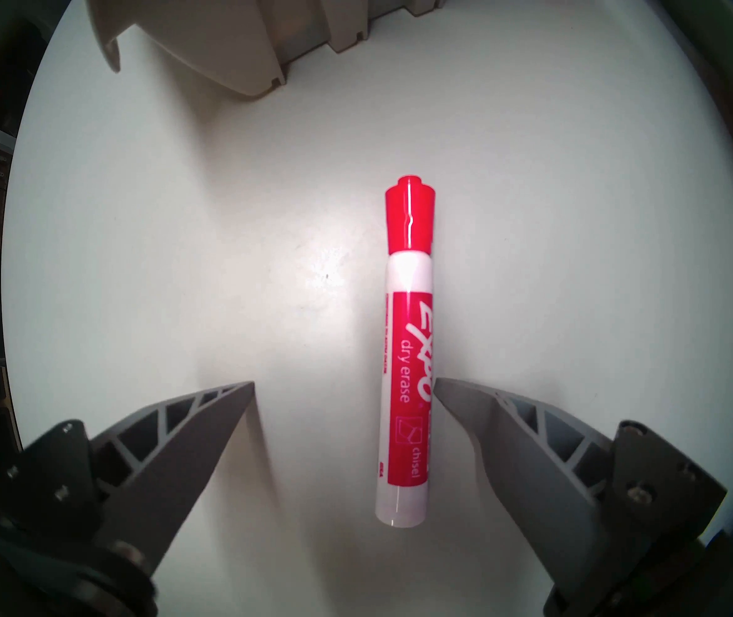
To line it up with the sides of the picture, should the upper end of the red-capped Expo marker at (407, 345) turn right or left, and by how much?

Turn it 2 degrees left

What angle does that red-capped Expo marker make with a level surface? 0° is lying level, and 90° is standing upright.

1 degree

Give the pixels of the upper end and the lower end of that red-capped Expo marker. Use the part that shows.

(409, 175) and (400, 527)

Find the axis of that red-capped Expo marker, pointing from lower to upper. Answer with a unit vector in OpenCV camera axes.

x=0.03, y=-1.00, z=0.07

